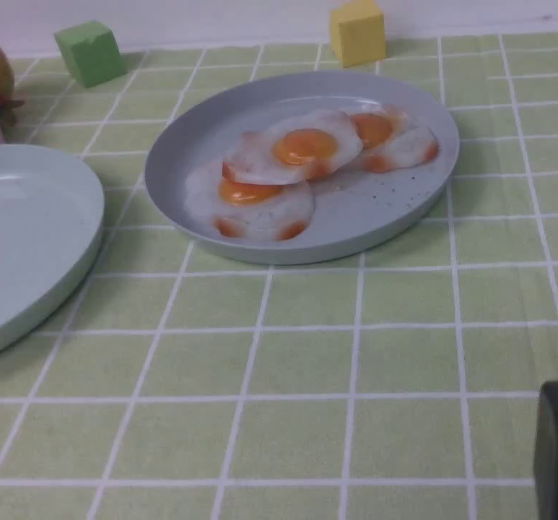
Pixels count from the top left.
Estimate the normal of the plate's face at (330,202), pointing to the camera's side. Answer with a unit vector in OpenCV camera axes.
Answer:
x=-0.15, y=-0.73, z=-0.67
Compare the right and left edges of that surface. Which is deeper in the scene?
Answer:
left
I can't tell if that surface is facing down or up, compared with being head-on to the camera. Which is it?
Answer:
up
